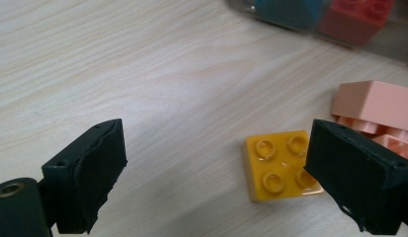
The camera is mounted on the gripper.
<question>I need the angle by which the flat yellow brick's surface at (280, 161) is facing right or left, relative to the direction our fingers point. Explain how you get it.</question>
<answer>Normal (right, down, forward): [0.00, -0.25, -0.97]
Fingers: [-0.03, -0.30, 0.95]
Result: Left by 2°</answer>
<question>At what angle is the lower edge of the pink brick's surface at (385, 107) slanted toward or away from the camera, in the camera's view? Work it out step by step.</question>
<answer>Normal (right, down, forward): [-0.17, 0.05, -0.98]
Result: Away by 1°</answer>
